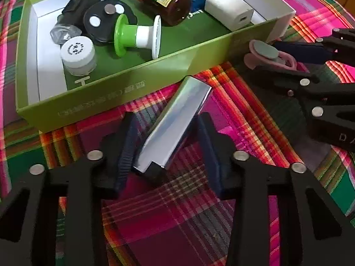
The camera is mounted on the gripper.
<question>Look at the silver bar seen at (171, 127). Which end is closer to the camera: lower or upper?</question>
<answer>the lower end</answer>
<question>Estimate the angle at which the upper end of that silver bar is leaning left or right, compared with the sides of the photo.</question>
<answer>right by 31°</answer>
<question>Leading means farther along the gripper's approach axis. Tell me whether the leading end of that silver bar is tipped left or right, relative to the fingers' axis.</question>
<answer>right</answer>
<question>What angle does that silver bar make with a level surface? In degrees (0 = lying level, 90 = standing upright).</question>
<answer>1°</answer>
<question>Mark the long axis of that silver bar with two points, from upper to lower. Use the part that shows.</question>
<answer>(199, 79) and (143, 174)</answer>
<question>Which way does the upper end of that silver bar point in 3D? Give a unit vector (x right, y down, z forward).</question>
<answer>(0.46, -0.83, 0.33)</answer>
